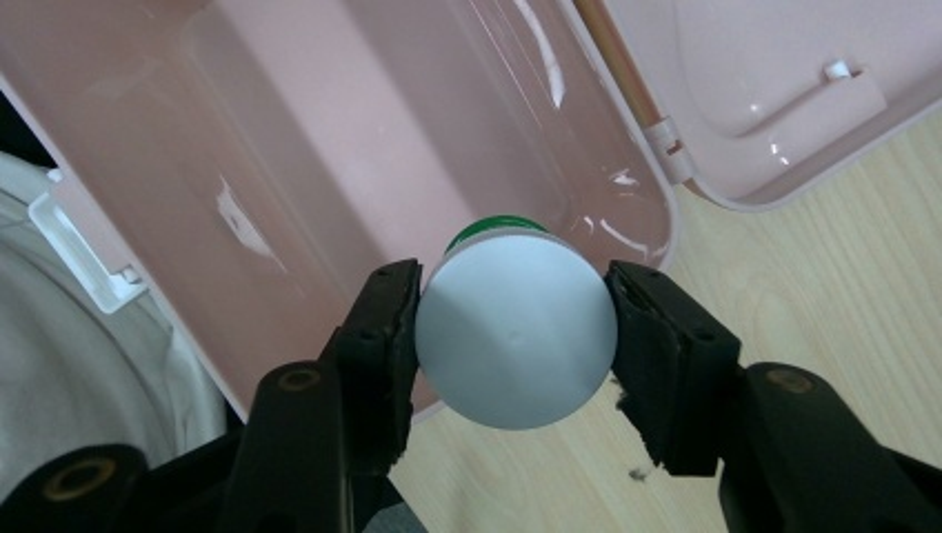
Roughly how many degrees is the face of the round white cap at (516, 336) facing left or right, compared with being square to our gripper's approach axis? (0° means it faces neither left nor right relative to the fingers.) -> 0 deg
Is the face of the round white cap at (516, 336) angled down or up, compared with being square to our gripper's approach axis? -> up
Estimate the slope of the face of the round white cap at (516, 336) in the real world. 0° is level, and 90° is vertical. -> 2 deg
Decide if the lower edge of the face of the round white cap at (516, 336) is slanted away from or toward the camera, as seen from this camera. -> away
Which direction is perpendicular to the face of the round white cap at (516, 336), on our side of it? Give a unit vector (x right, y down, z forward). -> x=0.00, y=0.15, z=-0.99
